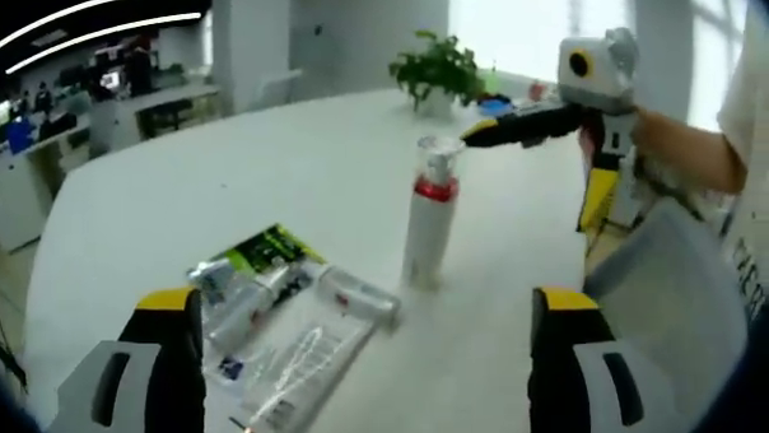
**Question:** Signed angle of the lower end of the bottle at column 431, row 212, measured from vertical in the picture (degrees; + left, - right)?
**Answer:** 10

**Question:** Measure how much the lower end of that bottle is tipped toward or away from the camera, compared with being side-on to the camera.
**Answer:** Away from the camera by 32°

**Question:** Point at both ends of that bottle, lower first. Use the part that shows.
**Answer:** column 416, row 288 and column 442, row 136

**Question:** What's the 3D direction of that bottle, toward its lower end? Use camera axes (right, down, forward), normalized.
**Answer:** x=-0.07, y=0.85, z=0.52

